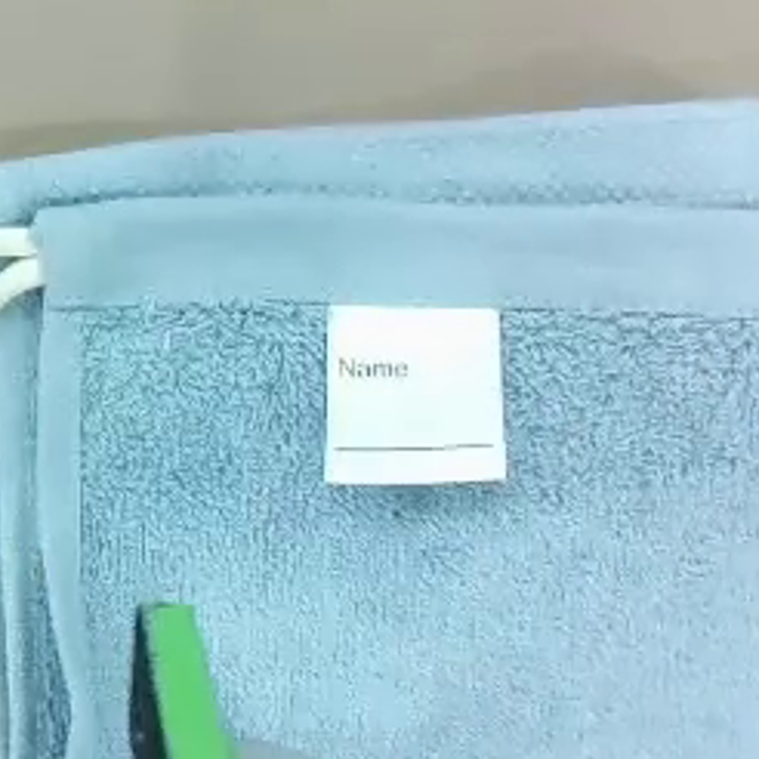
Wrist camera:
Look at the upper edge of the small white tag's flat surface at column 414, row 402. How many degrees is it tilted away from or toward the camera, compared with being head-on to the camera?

Away by 6 deg.

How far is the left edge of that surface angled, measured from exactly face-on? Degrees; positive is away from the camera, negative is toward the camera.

-11

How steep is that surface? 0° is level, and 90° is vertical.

13 deg.

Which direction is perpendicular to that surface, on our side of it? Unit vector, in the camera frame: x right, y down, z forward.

[0.16, -0.12, -0.98]

